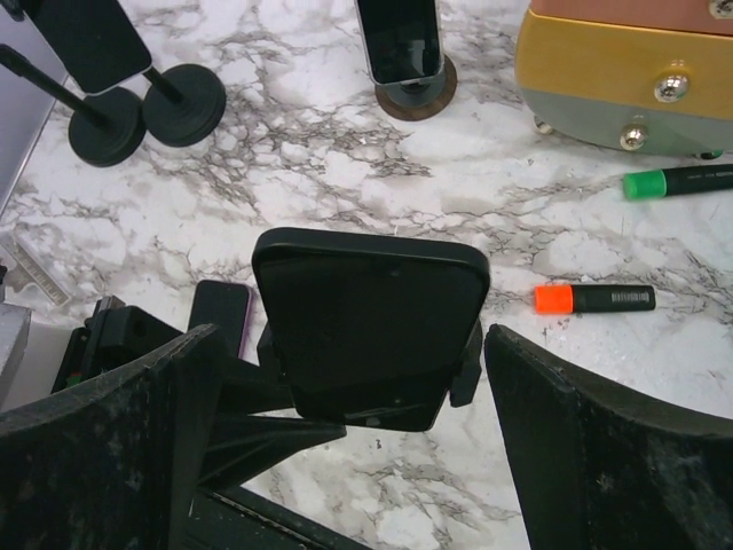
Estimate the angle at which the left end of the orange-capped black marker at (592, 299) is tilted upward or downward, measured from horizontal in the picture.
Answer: 0°
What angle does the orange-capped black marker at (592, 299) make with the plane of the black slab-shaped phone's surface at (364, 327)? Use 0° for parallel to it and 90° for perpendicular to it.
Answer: 3°
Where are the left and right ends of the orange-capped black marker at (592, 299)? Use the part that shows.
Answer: (535, 299) and (655, 298)
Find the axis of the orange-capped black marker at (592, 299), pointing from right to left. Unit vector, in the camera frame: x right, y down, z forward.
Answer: (-0.98, 0.01, 0.18)
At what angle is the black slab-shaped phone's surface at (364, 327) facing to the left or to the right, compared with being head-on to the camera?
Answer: left by 7°
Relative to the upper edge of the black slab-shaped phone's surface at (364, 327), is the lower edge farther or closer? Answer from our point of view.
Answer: farther
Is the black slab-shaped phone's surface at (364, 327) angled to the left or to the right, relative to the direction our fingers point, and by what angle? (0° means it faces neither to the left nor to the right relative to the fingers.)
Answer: left by 4°
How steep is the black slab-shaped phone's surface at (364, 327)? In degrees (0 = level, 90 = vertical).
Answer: 60°
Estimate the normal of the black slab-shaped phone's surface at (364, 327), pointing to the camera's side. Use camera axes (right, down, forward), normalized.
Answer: (-0.07, 0.74, -0.67)
